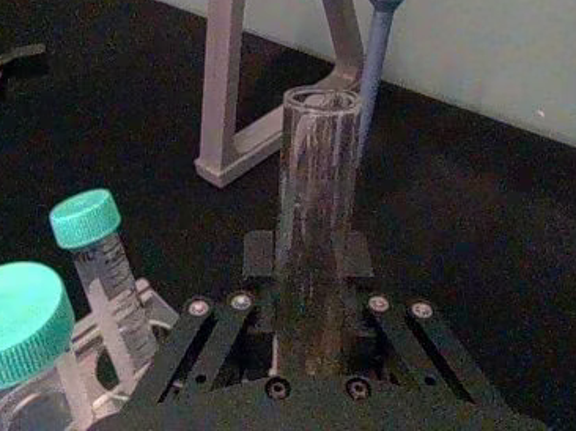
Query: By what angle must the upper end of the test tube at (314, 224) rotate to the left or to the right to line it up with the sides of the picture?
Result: Turn it to the left by 3°
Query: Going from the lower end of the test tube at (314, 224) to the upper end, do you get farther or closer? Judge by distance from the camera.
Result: Closer
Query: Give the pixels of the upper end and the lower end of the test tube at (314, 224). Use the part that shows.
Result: (321, 87) and (306, 375)
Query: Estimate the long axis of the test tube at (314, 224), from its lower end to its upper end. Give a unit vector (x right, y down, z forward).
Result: [0.04, -0.91, -0.42]
